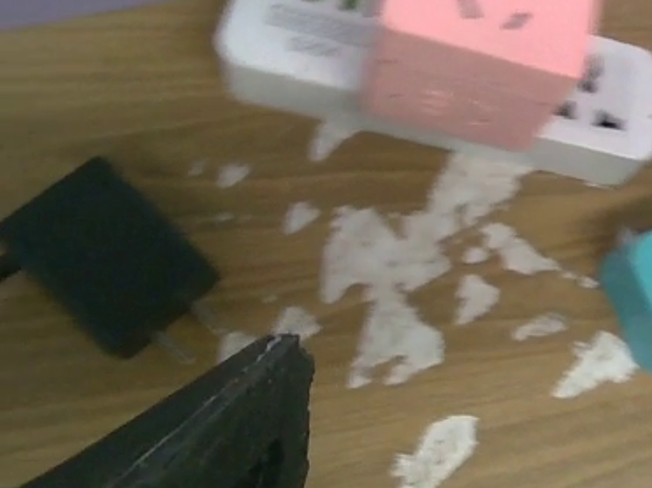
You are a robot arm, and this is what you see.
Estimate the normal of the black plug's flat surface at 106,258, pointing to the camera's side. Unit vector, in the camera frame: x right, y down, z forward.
(0.02, -0.22, -0.98)
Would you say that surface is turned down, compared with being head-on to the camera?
no
